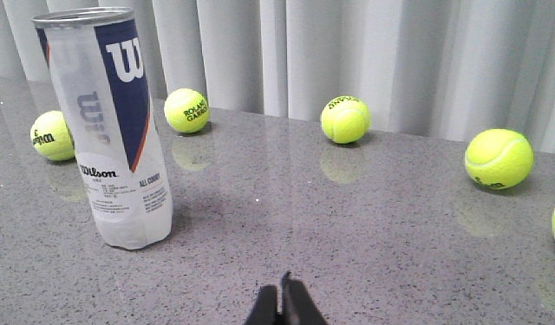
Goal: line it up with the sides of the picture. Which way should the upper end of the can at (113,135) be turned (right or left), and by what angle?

turn it right by 14°

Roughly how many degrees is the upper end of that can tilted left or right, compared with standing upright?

0°

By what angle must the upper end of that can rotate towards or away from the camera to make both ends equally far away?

turn it away from the camera by 28°

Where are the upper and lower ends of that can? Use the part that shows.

(82,8) and (140,247)

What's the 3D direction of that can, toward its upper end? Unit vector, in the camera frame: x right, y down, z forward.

[0.01, -0.85, -0.52]

